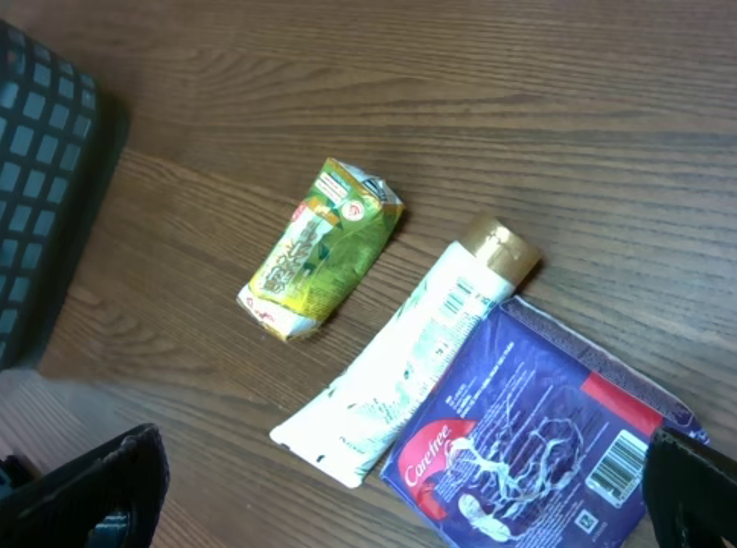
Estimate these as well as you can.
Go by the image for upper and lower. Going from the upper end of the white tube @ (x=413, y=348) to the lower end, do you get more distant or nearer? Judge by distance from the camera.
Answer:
more distant
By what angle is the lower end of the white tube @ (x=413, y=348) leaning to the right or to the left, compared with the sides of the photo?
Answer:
to the left by 39°
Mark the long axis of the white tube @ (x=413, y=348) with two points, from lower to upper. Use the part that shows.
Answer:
(x=311, y=475) and (x=510, y=228)
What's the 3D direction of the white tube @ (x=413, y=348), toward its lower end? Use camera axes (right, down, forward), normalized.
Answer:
(-0.58, 0.78, 0.25)
